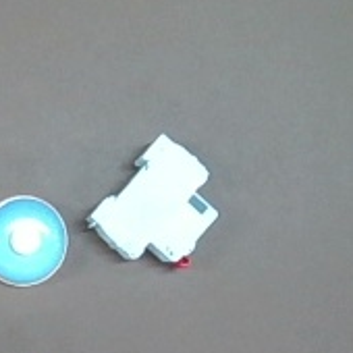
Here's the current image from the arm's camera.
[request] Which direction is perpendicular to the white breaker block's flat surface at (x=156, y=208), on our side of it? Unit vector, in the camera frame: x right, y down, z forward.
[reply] [0.21, -0.10, -0.97]
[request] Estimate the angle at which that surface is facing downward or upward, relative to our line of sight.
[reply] up by 4 degrees
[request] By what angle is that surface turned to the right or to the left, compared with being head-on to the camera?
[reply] right by 11 degrees
